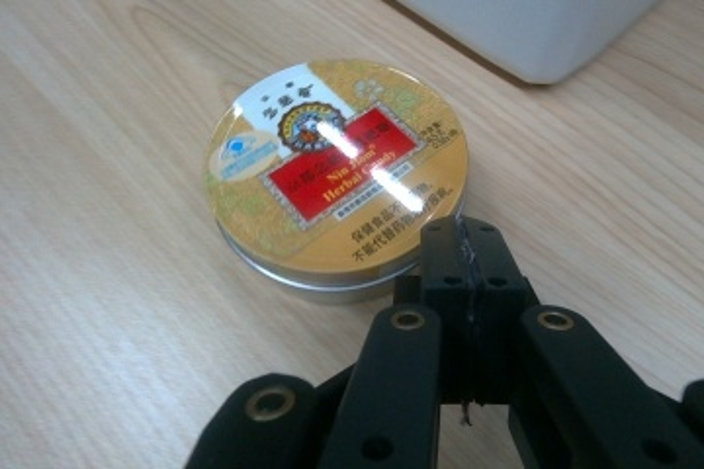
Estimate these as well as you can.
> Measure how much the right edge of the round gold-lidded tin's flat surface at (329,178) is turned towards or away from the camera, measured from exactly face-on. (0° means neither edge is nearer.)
Towards by 9°.
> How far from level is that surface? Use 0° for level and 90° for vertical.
3°.
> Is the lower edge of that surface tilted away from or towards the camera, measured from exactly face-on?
Towards.
